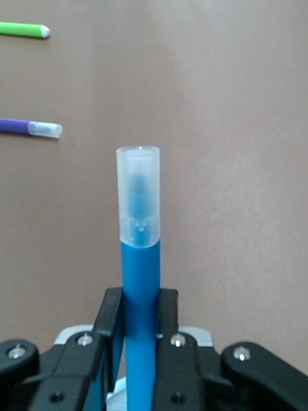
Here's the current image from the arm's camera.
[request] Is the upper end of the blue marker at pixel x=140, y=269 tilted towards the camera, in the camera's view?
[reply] Yes
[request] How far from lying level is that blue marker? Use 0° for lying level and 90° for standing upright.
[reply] 42°
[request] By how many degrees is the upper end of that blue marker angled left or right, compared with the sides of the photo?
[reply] 1° left
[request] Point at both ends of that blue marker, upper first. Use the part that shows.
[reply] x=139, y=146 and x=141, y=410
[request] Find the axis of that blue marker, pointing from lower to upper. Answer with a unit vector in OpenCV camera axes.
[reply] x=0.00, y=-0.96, z=-0.27
